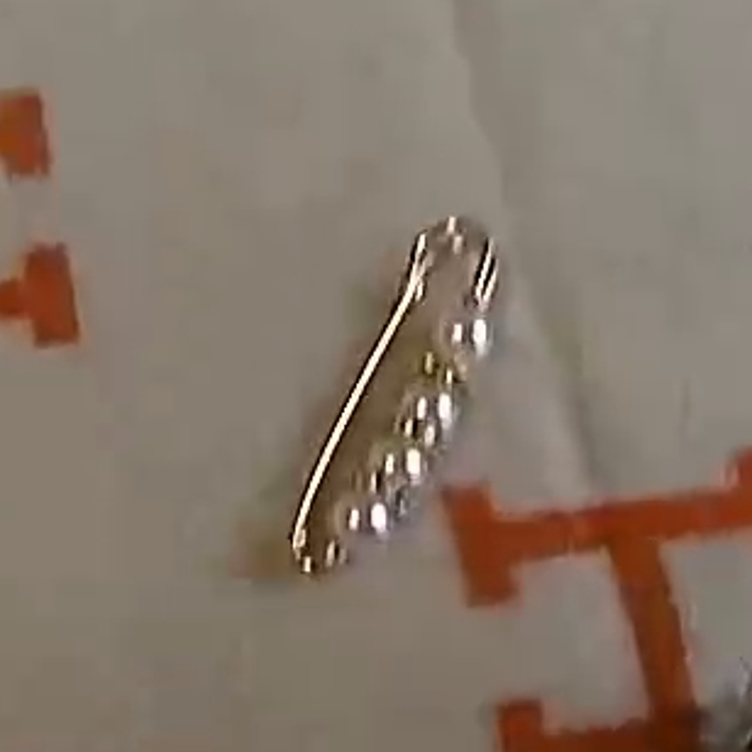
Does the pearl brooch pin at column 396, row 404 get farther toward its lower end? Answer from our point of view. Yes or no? No.
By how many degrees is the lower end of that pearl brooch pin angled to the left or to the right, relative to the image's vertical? 25 degrees to the left.
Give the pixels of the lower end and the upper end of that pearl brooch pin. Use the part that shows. column 312, row 580 and column 479, row 228
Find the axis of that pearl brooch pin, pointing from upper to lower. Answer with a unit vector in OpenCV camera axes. x=-0.39, y=0.79, z=-0.47
